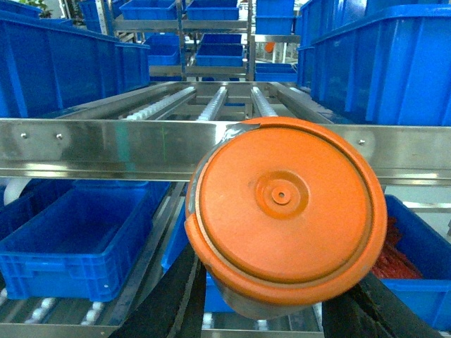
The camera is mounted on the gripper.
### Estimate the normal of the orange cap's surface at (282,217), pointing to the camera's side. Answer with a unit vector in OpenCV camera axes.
(-0.03, -0.23, -0.97)

